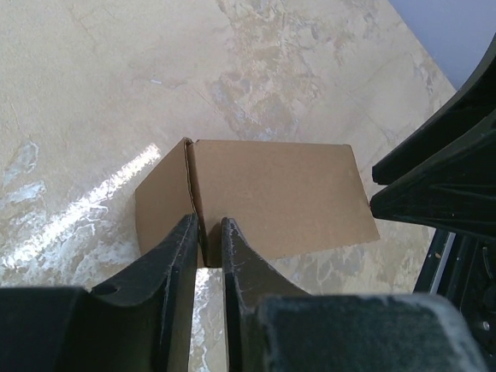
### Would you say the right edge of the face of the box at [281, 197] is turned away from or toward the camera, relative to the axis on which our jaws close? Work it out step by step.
Normal (right, down, forward): [0.49, -0.27, -0.83]
Line between the fingertips: [1.00, 0.00, 0.08]
Result: Away from the camera.

